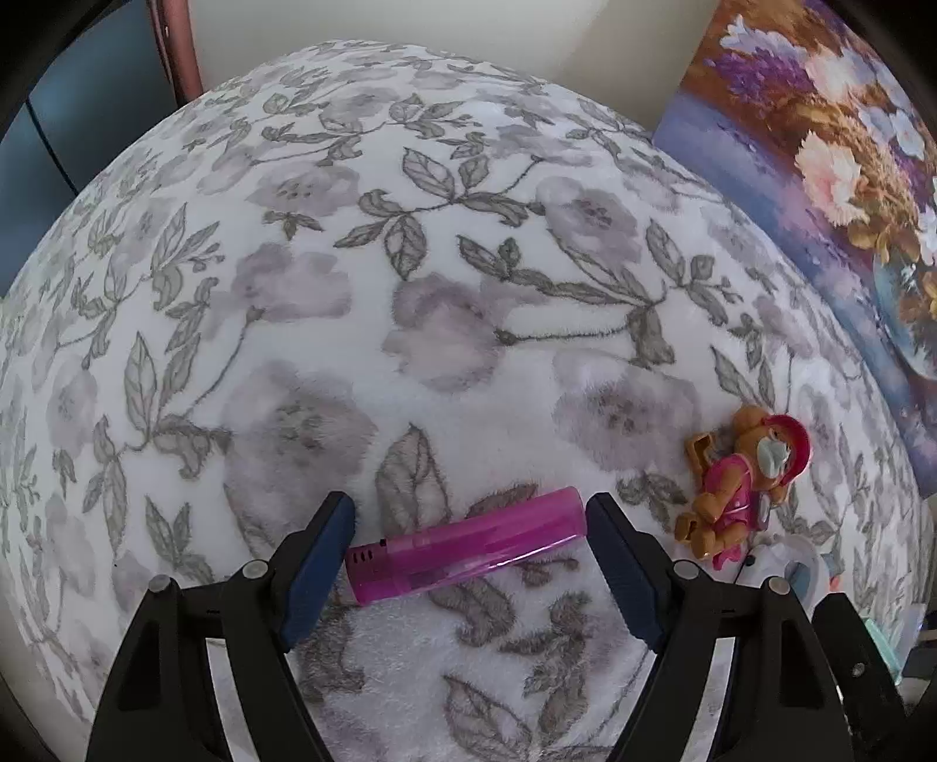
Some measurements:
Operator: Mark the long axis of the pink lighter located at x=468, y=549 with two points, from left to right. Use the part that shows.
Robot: x=349, y=580 and x=583, y=506
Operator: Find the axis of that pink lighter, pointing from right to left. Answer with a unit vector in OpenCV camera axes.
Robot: [-0.94, 0.22, -0.24]
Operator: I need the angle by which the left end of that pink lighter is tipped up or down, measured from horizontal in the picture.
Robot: 18 degrees down
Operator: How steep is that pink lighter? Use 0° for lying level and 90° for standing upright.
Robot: 3 degrees
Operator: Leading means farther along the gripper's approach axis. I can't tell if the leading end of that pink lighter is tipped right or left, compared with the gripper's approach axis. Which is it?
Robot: Right
